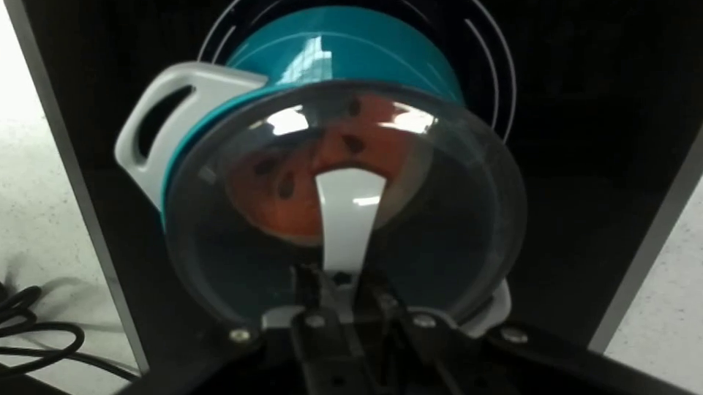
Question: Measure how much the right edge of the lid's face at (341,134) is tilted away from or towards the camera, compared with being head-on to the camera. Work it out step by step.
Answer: Normal (right, down, forward): [0.12, 0.51, -0.85]
Result: 7 degrees away

